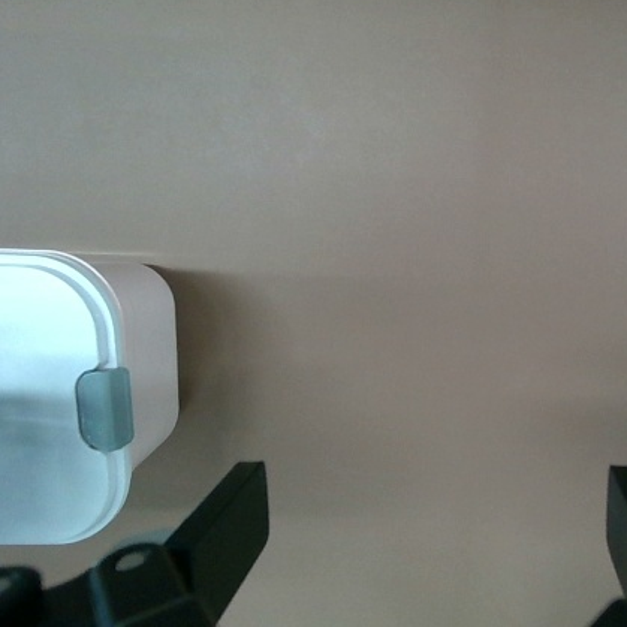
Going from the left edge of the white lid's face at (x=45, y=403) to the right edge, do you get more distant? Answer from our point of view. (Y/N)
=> N
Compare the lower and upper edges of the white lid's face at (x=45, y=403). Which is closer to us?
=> the upper edge
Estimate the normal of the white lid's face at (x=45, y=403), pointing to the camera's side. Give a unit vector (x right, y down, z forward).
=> x=-0.24, y=0.17, z=-0.96
